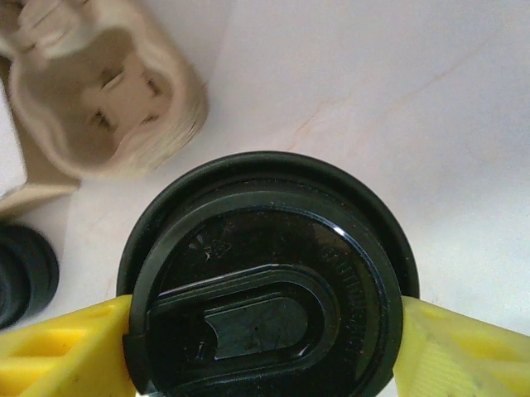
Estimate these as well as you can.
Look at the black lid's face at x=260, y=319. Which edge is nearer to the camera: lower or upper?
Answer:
Upper
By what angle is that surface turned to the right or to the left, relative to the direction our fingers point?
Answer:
0 degrees
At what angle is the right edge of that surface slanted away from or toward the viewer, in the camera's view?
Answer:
Toward by 1 degree
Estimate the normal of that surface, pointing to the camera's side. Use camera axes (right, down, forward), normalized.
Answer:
[0.00, 0.08, -1.00]
